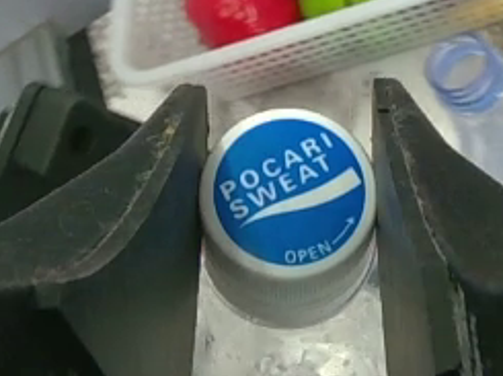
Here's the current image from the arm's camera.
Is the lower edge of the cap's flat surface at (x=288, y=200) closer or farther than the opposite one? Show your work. Normal (right, down, forward): [-0.04, -0.29, -0.96]
Result: Closer
